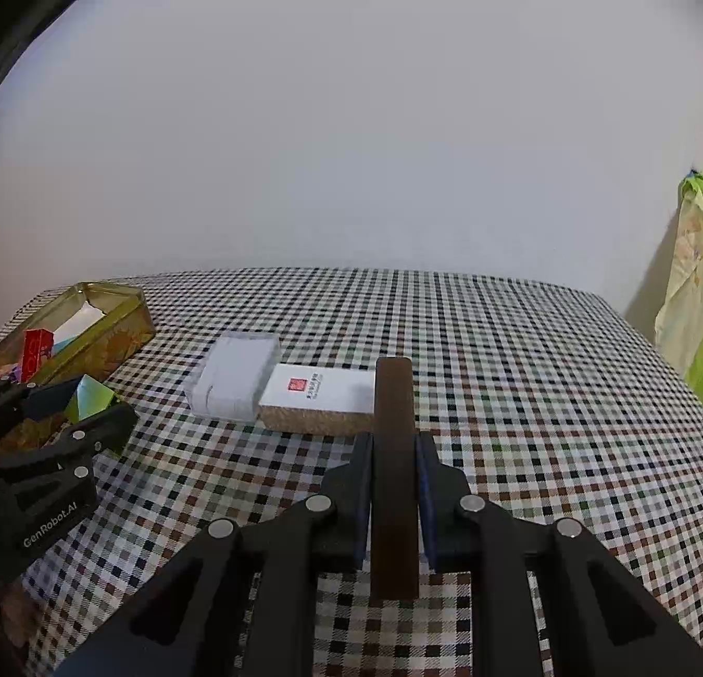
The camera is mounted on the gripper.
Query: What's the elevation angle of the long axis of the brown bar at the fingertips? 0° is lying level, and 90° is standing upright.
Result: 21°
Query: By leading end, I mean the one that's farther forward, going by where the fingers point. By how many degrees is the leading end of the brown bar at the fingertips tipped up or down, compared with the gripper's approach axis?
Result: Up by 42°
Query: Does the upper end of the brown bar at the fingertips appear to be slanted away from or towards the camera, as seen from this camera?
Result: Away
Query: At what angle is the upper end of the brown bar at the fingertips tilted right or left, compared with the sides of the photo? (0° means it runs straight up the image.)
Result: 0°
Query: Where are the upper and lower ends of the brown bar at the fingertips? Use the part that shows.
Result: (393, 357) and (394, 599)
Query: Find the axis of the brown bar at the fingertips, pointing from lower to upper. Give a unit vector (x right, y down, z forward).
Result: x=0.07, y=-0.80, z=0.60
